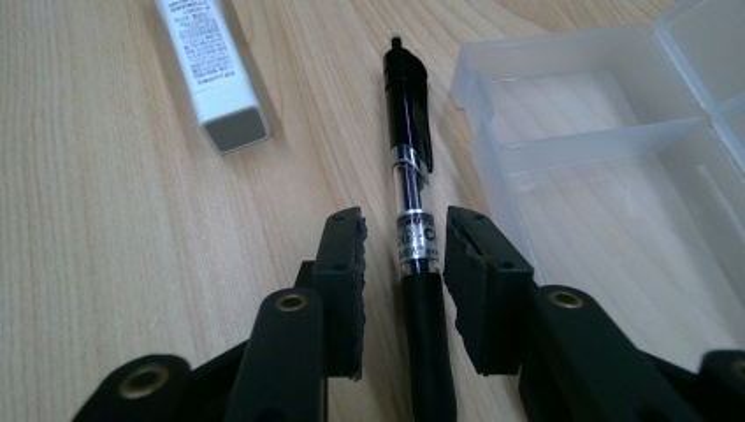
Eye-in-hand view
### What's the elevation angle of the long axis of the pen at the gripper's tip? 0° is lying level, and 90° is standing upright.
0°

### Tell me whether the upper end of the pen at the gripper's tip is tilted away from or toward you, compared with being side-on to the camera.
Away from me

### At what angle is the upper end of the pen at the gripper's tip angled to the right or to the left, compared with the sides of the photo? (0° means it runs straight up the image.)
4° to the left

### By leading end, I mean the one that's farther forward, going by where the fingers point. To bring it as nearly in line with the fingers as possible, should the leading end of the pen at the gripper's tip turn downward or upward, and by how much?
Turn it 50° downward

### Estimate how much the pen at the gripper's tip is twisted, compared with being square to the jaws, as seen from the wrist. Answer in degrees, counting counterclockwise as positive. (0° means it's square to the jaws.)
2

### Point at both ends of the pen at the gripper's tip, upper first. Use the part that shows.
(402, 36) and (432, 421)

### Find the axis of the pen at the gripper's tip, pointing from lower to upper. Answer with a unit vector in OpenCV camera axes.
[-0.03, -0.92, 0.39]

